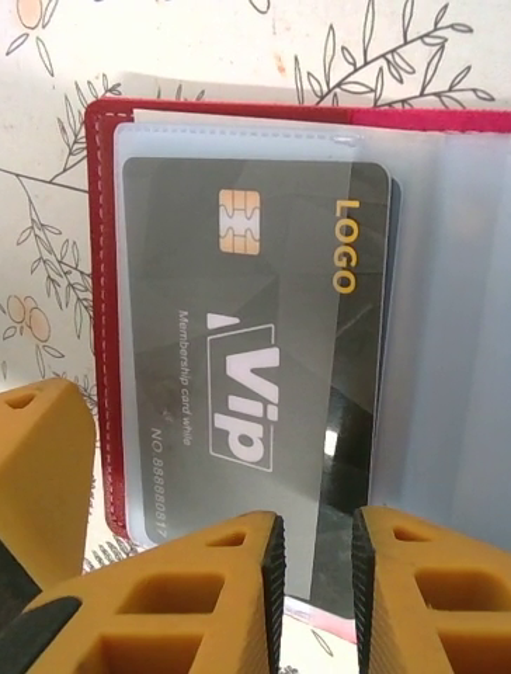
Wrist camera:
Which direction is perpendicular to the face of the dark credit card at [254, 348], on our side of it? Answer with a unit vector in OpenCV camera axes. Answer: [-0.52, 0.23, -0.82]
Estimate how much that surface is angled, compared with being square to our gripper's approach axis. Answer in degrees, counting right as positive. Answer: -26
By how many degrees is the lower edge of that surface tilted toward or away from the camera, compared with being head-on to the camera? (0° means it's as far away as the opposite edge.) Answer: 17 degrees away
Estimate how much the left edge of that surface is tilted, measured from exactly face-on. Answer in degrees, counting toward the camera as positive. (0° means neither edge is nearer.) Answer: -33
